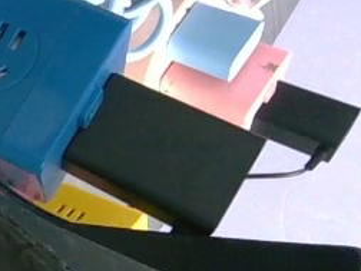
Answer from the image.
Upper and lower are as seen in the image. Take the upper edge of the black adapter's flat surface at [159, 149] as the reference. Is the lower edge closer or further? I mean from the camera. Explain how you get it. Normal (right, down, forward): (0.07, -0.30, -0.95)
Result: Closer
